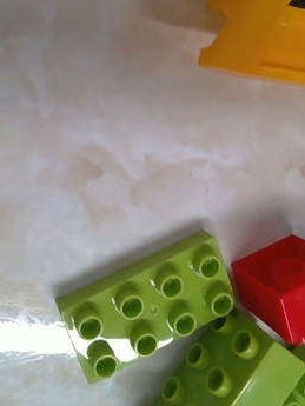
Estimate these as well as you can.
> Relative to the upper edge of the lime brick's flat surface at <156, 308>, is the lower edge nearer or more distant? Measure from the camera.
more distant
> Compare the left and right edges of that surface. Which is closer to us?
left
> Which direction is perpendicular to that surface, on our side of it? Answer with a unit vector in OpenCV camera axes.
(0.35, 0.16, -0.93)
